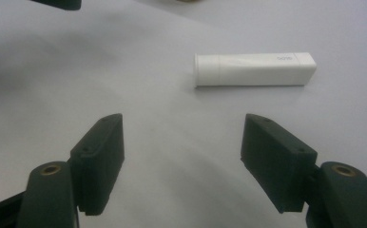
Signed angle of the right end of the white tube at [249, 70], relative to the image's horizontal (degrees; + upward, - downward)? 0
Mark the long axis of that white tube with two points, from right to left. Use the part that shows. [315, 70] and [194, 71]
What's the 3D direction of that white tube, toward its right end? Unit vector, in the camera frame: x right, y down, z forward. (1.00, 0.00, 0.06)
